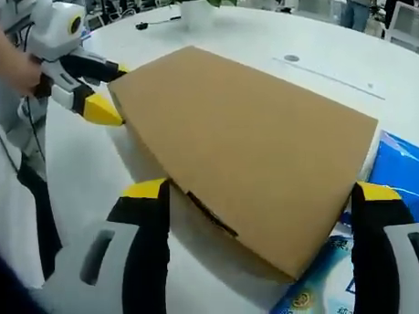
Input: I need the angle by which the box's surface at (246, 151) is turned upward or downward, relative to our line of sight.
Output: up by 39 degrees
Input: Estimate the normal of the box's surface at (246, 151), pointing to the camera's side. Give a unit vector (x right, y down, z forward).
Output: (-0.17, -0.61, -0.77)
